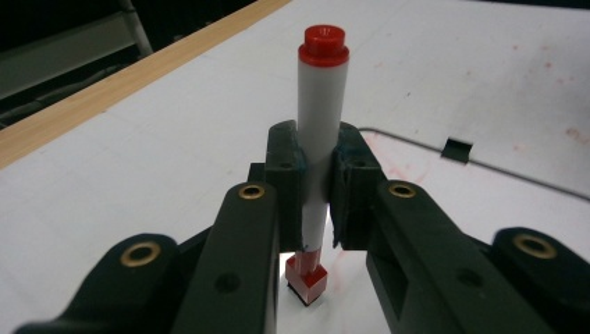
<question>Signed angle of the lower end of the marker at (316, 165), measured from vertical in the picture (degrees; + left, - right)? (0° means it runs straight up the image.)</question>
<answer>5</answer>
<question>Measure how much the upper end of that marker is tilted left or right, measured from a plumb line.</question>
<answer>Right by 6°</answer>
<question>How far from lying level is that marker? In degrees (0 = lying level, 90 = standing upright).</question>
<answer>74°</answer>
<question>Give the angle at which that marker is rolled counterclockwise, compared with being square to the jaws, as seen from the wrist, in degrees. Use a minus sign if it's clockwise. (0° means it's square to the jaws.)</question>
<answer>-2</answer>
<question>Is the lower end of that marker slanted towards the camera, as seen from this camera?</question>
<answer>No</answer>
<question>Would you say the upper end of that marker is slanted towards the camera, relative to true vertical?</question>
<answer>No</answer>
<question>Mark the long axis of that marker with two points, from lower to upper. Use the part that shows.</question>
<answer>(304, 303) and (327, 25)</answer>
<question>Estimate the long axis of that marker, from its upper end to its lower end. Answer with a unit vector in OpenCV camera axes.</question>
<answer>[-0.03, 0.86, 0.52]</answer>
